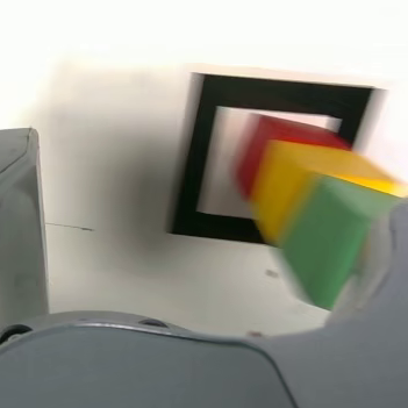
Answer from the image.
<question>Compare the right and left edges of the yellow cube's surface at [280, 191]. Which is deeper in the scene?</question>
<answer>Left</answer>
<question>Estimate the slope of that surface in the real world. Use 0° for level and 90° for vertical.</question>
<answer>88 degrees</answer>
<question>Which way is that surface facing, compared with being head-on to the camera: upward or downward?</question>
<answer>Up</answer>
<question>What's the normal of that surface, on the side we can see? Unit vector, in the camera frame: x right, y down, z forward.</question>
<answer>[-0.95, -0.15, -0.29]</answer>
